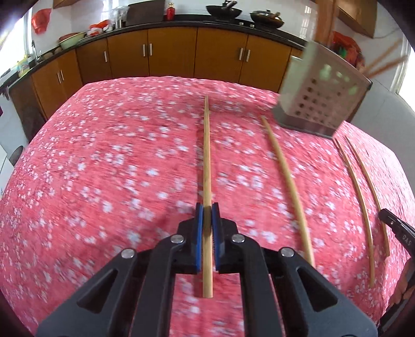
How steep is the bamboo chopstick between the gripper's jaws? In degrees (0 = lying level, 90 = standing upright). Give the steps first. Ends: upper (206, 95); lower (208, 298)
Axis, lower to upper (right, down, forward): x=-0.01, y=-0.79, z=0.61
Up: x=0.11, y=-0.60, z=-0.79
Result: 1°
